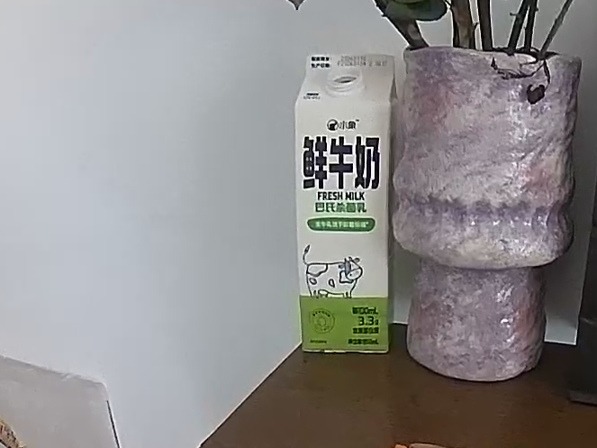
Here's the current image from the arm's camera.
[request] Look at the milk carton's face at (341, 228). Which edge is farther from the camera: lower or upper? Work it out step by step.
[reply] Normal (right, down, forward): (-0.21, 0.23, -0.95)
Result: Lower.
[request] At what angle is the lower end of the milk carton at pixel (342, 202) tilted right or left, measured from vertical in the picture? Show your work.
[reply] Ends: lower (344, 352); upper (347, 54)
Result: Left by 1°.
